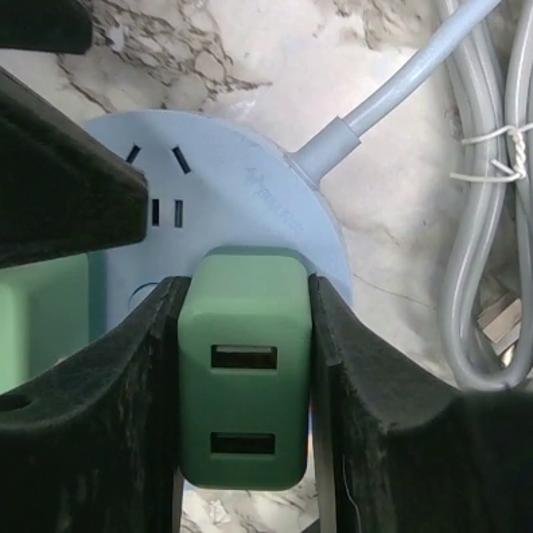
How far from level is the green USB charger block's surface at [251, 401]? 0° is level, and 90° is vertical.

2 deg.

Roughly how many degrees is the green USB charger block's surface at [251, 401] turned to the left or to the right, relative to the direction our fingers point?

To the left by 2 deg.

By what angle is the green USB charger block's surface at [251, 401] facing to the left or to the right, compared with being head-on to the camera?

To the left by 4 deg.

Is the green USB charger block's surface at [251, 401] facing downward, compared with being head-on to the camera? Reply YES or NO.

YES

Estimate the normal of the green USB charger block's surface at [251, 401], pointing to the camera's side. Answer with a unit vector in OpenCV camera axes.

(-0.04, 0.20, -0.98)

